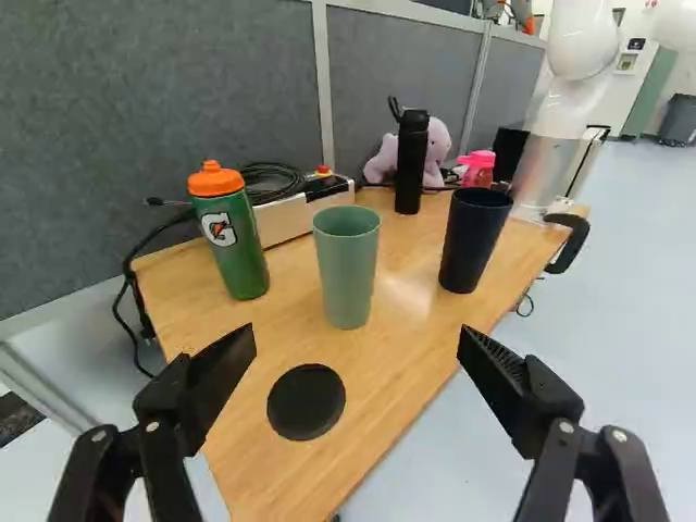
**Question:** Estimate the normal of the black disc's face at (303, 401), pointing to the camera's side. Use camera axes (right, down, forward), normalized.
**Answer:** [-0.02, -0.83, -0.56]

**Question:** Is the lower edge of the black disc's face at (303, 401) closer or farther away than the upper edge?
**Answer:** Closer

